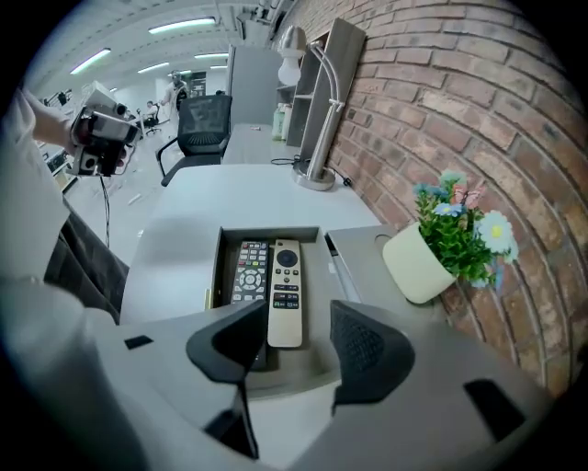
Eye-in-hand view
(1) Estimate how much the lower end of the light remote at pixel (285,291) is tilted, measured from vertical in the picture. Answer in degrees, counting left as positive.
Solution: 0
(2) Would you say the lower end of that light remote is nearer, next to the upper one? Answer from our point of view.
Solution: Yes.
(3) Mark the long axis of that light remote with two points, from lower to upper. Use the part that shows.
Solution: (286,347) and (286,239)
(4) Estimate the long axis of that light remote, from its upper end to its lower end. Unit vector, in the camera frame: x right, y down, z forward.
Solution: [0.02, 0.76, -0.64]
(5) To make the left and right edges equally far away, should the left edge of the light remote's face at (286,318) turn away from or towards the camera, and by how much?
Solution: Turn it 8° away from the camera.
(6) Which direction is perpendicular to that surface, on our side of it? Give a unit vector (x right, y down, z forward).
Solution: [0.18, -0.59, -0.79]
